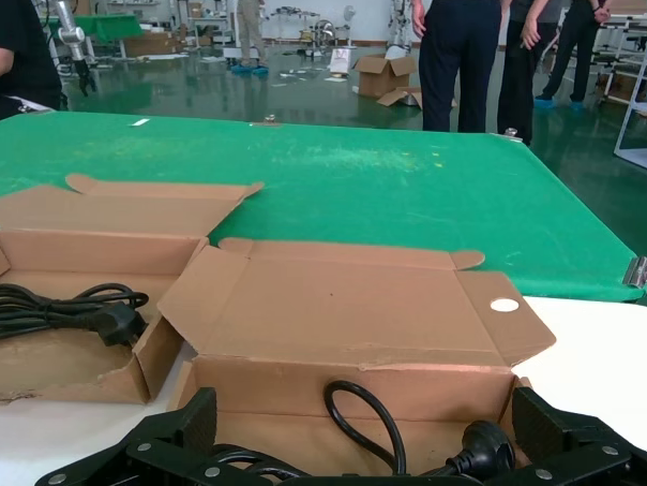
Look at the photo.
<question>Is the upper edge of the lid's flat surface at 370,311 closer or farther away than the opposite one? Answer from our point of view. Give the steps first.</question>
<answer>Normal (right, down, forward): x=0.03, y=-0.91, z=-0.40
Result: farther away</answer>
